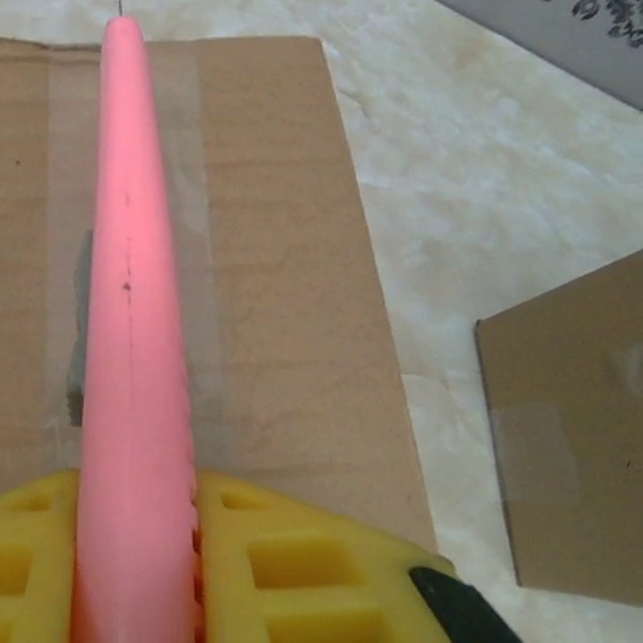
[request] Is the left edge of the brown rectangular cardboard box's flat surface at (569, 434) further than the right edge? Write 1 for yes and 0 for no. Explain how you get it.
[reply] Normal (right, down, forward): (-0.94, -0.04, -0.35)
Result: 1
